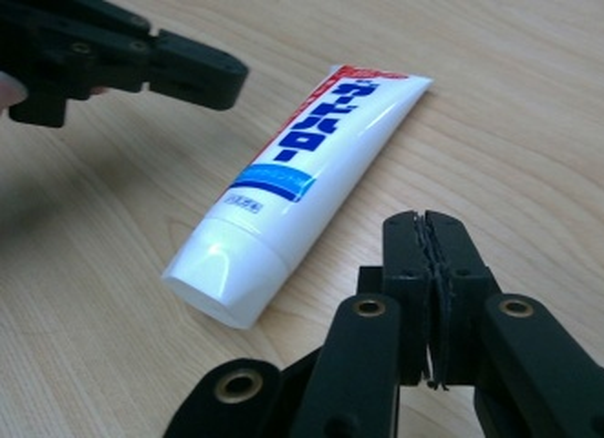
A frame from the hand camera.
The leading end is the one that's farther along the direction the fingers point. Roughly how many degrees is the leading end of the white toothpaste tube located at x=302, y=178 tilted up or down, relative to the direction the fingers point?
up by 34 degrees
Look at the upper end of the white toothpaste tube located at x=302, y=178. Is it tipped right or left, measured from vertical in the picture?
right
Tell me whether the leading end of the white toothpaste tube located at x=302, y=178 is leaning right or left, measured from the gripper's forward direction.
right
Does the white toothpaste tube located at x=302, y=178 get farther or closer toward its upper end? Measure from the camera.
farther
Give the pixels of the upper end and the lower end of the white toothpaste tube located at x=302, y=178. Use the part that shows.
x=403, y=54 and x=197, y=309
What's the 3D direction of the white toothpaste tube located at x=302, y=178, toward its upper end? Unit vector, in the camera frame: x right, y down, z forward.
[0.53, -0.72, 0.46]
